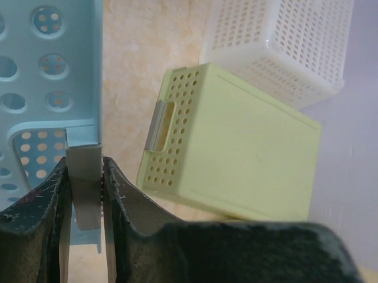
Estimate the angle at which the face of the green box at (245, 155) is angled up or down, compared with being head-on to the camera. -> Down by 2°.
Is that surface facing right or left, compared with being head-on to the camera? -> Right.
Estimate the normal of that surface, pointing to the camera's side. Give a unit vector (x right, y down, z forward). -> (0.65, -0.01, -0.76)
